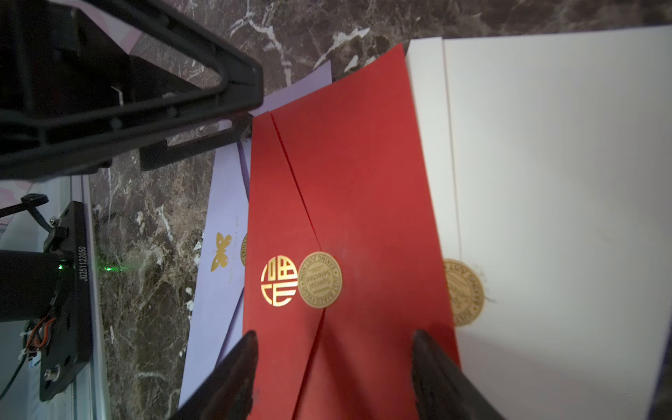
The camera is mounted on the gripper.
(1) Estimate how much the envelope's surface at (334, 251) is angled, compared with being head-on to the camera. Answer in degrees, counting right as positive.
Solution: -25
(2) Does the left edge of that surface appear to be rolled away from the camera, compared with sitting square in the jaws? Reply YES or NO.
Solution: YES
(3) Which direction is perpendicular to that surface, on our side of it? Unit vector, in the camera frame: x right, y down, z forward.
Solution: x=-0.41, y=-0.22, z=-0.88
